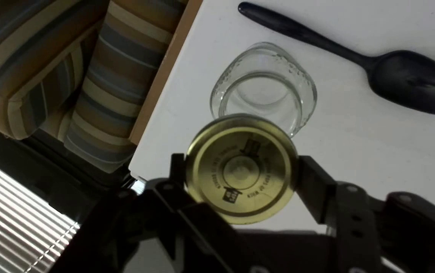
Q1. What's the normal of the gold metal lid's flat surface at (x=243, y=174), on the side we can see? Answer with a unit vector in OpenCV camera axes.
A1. (0.05, 0.11, -0.99)

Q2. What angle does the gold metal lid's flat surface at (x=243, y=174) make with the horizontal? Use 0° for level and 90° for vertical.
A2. 19 degrees

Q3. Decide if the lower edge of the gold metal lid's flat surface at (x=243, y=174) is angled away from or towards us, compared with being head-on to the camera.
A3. away from us

